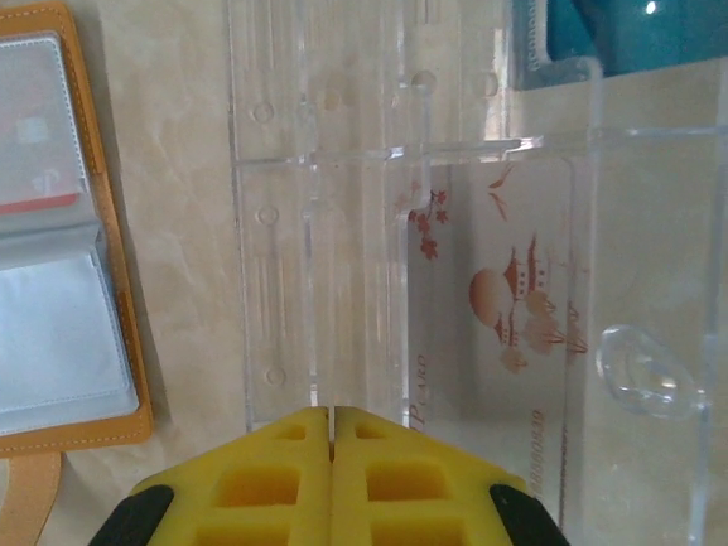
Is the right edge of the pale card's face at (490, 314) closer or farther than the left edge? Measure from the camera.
Closer.

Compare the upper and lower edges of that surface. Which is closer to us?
The upper edge.

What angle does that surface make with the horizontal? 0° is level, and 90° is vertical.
62°.

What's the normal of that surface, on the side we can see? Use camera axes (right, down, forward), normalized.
x=-0.84, y=0.10, z=-0.53

